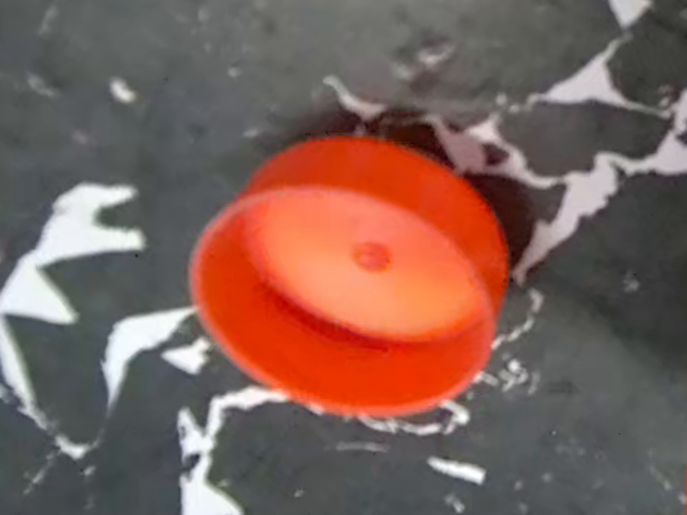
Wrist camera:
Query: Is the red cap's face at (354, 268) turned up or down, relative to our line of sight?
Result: down
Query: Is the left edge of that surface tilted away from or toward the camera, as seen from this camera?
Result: away
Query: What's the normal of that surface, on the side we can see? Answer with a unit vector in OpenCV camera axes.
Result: [-0.37, 0.71, -0.59]
